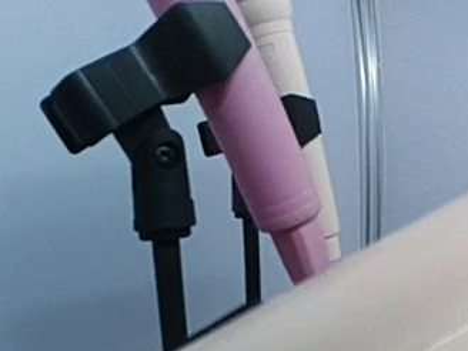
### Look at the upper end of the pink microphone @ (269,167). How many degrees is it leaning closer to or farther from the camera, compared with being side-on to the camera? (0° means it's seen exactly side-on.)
closer by 11 degrees

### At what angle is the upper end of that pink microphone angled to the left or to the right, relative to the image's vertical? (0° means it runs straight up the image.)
left by 23 degrees

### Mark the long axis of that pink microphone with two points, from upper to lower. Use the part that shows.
(222,60) and (312,277)

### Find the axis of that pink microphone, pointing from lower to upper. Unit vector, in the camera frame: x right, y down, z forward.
x=-0.39, y=-0.90, z=-0.17

